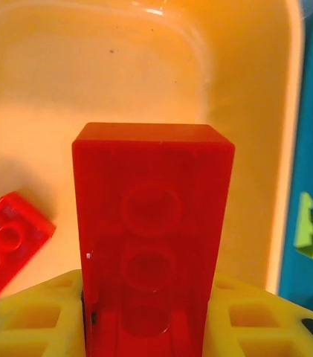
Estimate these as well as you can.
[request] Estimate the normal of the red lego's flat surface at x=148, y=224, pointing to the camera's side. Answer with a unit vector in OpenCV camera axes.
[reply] x=0.07, y=0.38, z=-0.92
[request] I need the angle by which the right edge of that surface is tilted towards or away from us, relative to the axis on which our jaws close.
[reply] 2° away.
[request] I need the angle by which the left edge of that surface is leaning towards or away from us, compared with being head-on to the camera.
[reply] 3° towards.
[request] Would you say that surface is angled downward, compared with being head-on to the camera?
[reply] Yep.
